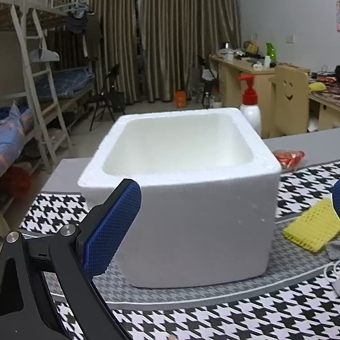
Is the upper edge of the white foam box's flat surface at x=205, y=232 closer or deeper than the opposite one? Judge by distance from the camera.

closer

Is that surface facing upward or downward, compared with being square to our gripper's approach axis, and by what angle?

3 degrees down

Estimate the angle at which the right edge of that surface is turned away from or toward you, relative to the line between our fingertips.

12 degrees away

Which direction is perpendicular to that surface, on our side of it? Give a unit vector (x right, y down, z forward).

x=-0.04, y=0.53, z=-0.85

